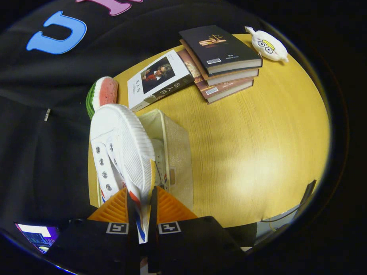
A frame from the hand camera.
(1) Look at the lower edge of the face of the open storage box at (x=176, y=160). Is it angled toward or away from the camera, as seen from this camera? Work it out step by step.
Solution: Normal (right, down, forward): [0.95, -0.17, -0.26]
Result: Toward.
